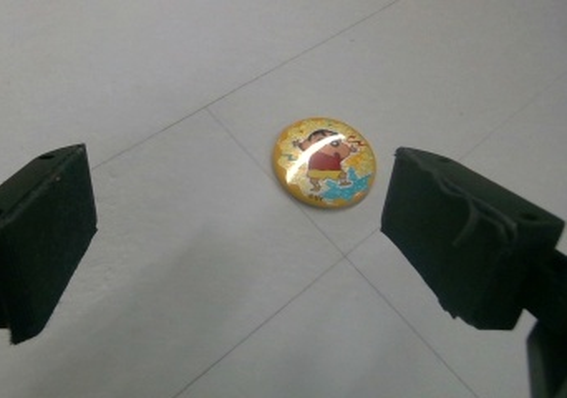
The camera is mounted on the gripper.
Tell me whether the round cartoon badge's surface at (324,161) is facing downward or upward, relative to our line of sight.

upward

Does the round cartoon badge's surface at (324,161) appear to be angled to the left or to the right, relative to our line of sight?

to the right

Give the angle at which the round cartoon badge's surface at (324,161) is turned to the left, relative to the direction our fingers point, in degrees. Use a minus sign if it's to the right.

1

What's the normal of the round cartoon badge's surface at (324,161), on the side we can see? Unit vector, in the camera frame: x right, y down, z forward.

(0.16, -0.41, -0.90)

